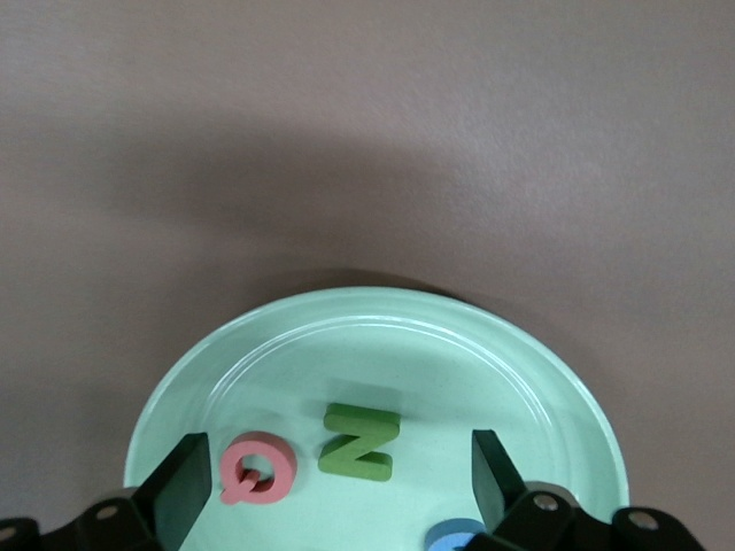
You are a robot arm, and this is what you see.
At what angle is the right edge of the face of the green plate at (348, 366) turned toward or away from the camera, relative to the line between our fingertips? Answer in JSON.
{"direction": "toward", "degrees": 4}
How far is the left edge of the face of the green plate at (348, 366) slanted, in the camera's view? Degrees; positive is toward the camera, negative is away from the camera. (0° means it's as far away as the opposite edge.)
-6
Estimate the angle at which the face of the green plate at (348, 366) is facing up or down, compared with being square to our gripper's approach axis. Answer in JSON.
{"direction": "down", "degrees": 8}
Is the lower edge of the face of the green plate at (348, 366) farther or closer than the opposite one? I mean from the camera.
Farther
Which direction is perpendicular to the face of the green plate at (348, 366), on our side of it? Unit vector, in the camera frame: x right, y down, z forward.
x=-0.06, y=0.25, z=-0.97
